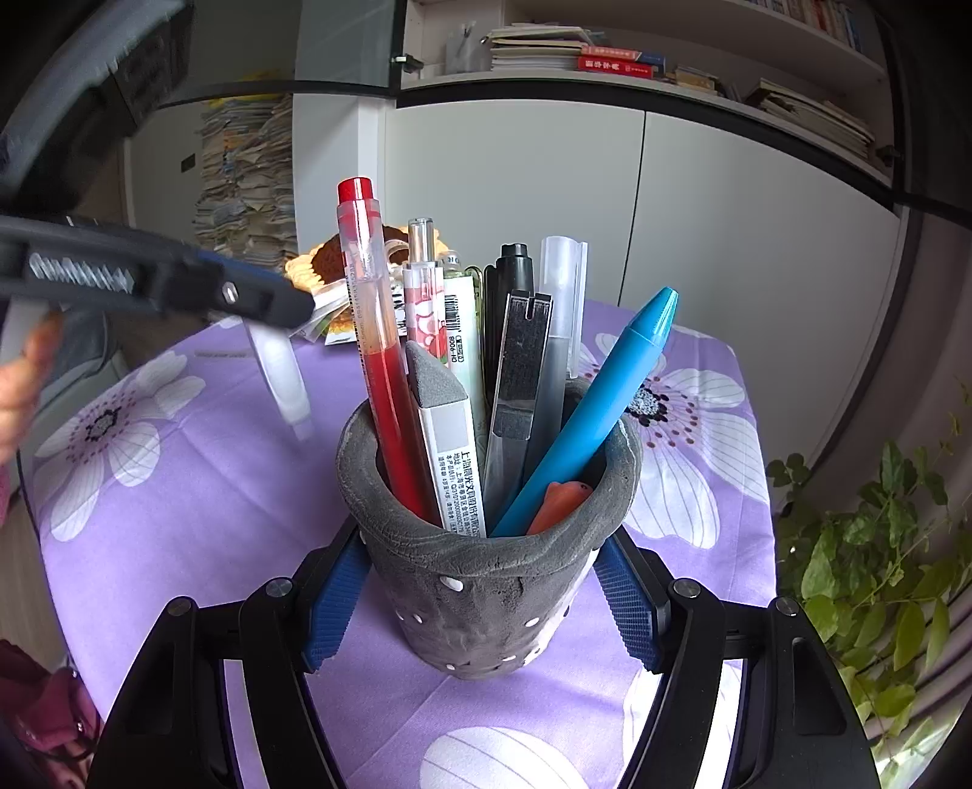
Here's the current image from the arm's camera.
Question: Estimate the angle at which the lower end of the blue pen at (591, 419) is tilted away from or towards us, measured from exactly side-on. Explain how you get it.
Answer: Ends: lower (498, 542); upper (674, 290)
Axis, upper to lower (right, down, forward): (-0.49, 0.82, 0.30)
Result: away from us by 14°

